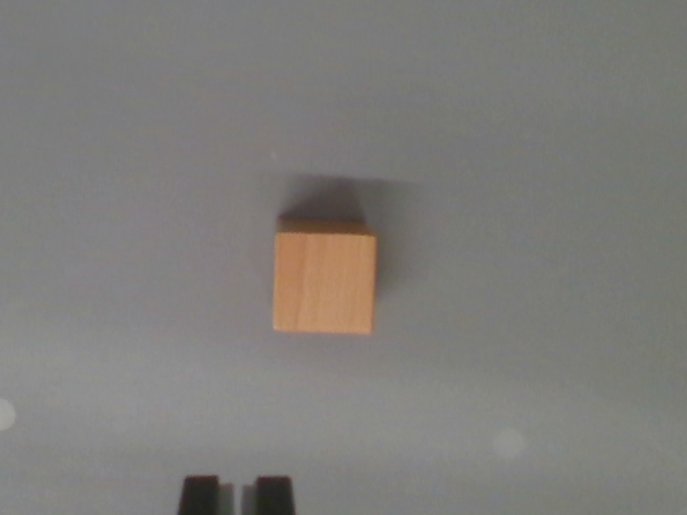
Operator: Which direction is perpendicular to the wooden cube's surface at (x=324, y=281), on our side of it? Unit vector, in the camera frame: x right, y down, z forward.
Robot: (0.06, 0.18, -0.98)
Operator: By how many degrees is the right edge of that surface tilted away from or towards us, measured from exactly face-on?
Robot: 2° away from us
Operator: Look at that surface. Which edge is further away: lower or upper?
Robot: the lower edge
